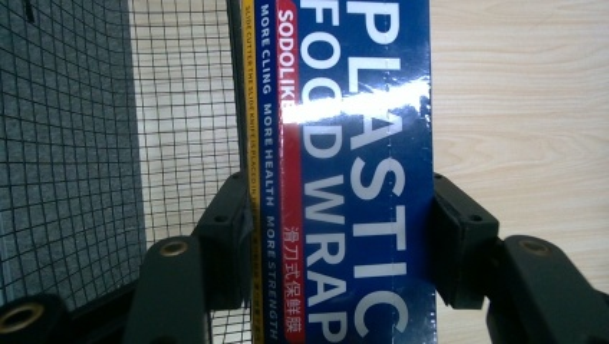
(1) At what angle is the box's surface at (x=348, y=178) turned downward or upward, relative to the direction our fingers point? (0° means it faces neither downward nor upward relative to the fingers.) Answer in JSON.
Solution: {"direction": "up", "degrees": 18}
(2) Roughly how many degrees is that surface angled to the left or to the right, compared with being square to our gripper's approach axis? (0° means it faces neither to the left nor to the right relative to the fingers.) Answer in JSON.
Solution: {"direction": "right", "degrees": 8}
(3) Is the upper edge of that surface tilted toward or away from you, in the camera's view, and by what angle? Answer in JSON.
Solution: {"direction": "toward", "degrees": 2}
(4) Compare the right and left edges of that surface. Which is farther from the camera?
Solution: Right.
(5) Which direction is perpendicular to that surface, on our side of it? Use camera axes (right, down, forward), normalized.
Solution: (0.13, 0.02, -0.99)
